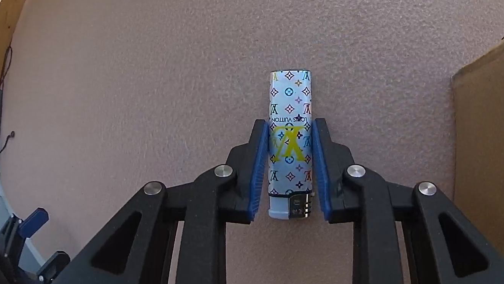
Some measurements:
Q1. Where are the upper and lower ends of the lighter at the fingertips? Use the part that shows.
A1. 290,69 and 291,219

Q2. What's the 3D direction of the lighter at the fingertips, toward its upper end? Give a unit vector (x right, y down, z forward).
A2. (0.02, -1.00, -0.01)

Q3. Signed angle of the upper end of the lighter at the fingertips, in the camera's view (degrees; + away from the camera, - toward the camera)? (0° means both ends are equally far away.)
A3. -1

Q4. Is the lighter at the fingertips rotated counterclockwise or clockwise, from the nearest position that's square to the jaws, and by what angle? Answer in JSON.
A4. {"direction": "none", "degrees": 0}

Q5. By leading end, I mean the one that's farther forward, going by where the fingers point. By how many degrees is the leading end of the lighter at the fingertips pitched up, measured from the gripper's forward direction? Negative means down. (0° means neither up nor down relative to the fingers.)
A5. 57

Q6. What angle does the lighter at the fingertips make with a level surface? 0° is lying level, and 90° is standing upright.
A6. 0°

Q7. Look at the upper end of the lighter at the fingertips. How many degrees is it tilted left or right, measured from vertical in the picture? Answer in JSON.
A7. {"direction": "none", "degrees": 0}

